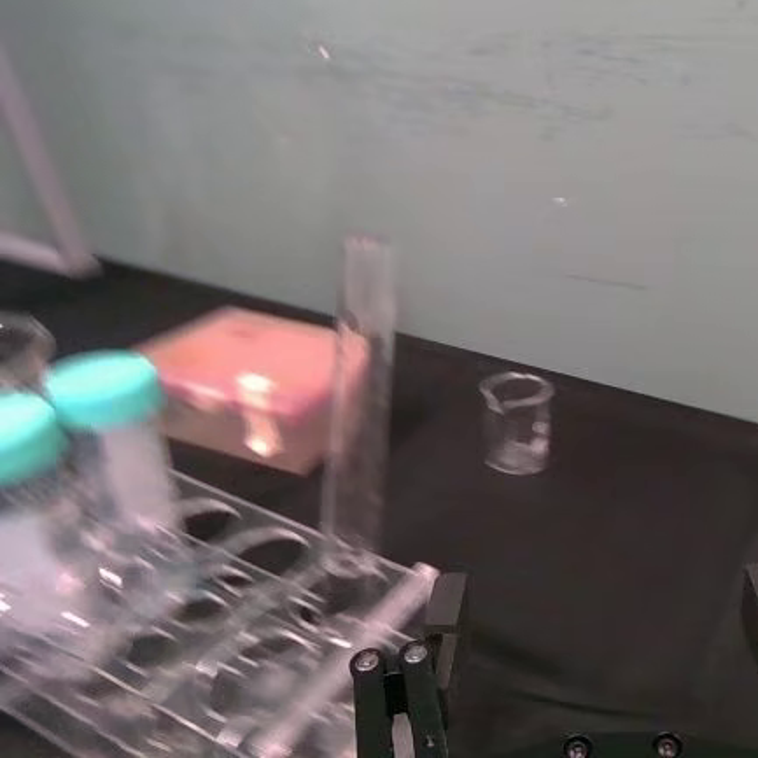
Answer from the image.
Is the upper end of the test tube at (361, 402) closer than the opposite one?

yes

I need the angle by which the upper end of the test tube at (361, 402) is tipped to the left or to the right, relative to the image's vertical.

right by 4 deg

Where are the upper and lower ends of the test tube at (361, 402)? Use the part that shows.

(373, 237) and (348, 575)

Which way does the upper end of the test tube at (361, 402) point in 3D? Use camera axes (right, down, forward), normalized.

[0.07, -0.96, -0.28]

